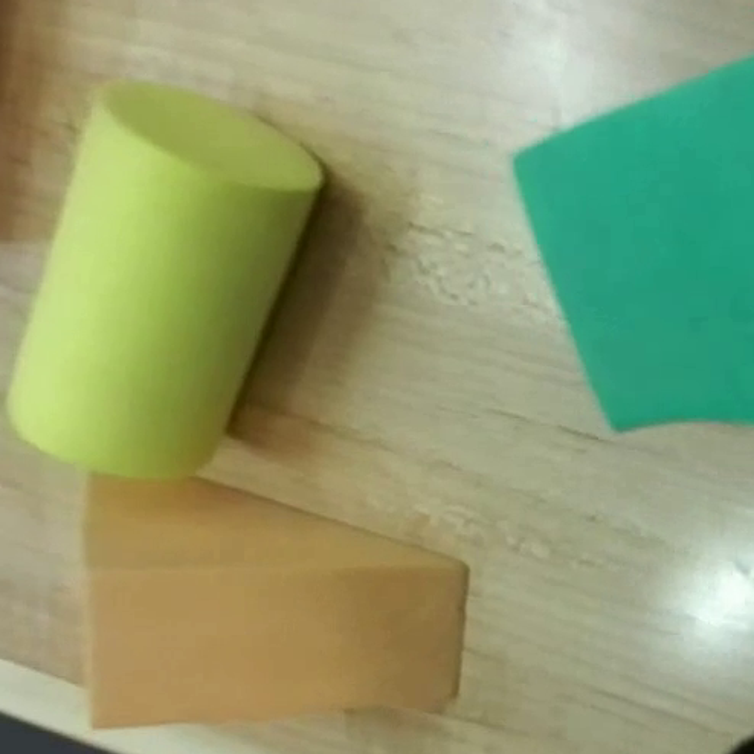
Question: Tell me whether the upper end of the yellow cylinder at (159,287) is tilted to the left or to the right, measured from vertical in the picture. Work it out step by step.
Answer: Ends: upper (215,100); lower (103,473)
Result: to the right

